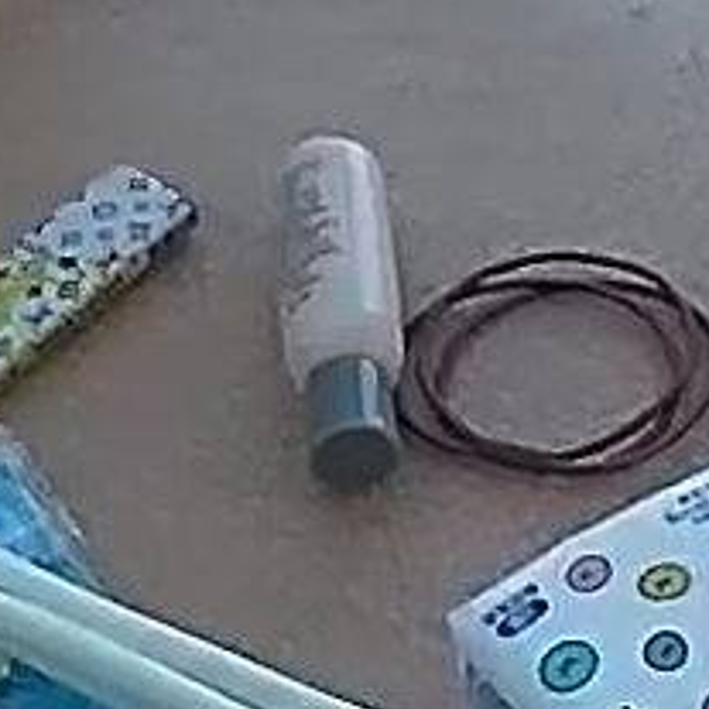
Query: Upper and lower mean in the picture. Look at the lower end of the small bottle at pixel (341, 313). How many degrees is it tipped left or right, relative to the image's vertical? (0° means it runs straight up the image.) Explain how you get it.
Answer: Ends: lower (353, 489); upper (330, 137)
Result: 4° right
